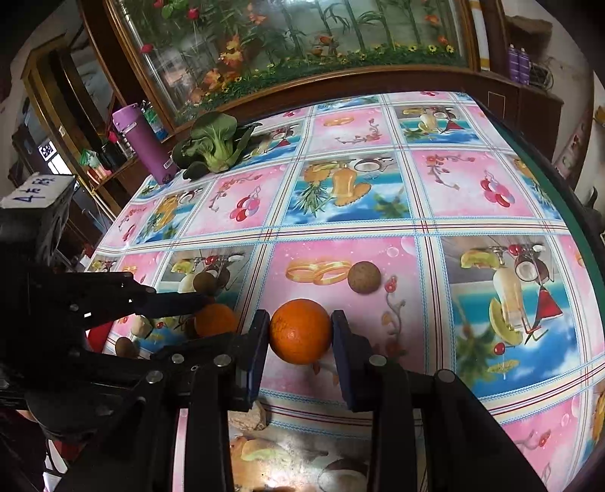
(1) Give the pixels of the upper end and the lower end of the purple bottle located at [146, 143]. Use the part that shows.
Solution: [122, 106] and [171, 180]
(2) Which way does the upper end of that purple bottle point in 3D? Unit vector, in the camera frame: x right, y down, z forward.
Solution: x=-0.28, y=-0.62, z=-0.73
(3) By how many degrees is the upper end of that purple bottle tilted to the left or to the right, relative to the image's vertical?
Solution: 33° left
